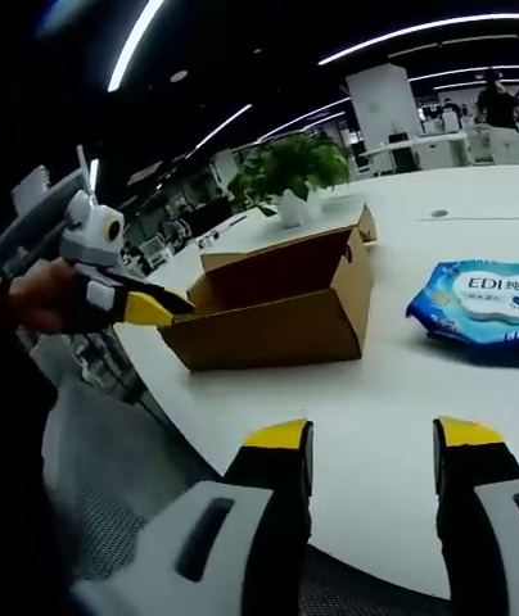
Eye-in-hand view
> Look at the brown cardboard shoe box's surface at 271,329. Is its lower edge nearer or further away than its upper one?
Further away.
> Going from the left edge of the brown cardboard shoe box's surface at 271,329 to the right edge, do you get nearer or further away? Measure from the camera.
Nearer.
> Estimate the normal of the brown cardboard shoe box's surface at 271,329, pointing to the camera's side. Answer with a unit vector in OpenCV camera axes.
(-0.39, 0.60, -0.70)
